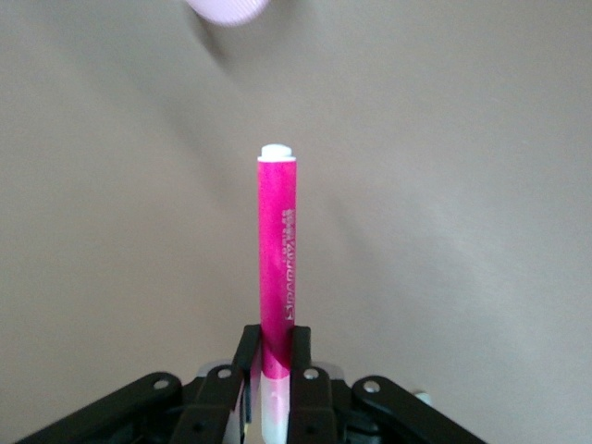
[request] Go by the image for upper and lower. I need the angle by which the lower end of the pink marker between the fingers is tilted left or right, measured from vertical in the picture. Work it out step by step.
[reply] Ends: lower x=275, y=443; upper x=278, y=144
Result: Left by 1°
